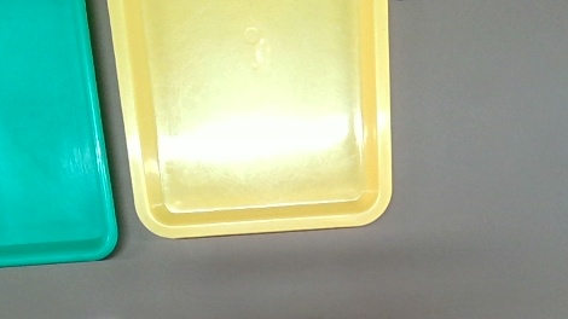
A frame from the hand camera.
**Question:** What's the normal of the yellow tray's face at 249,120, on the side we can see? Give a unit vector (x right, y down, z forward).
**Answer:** (0.01, -0.05, -1.00)

